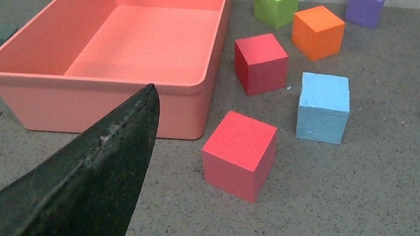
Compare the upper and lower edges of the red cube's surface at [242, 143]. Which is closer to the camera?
Lower.
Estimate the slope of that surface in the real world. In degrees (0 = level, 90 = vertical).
2 deg.
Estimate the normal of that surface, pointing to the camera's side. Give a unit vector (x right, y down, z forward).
x=-0.06, y=-0.65, z=-0.76
